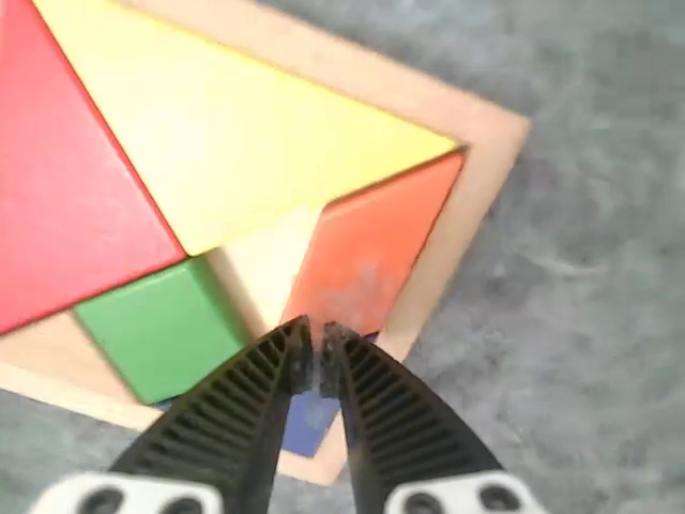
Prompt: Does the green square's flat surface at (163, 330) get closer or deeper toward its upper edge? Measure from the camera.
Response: Closer

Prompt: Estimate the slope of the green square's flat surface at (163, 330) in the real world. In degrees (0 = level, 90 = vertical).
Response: 1 degree

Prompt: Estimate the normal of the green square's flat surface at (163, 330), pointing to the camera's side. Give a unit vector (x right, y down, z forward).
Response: (-0.05, 0.40, -0.91)

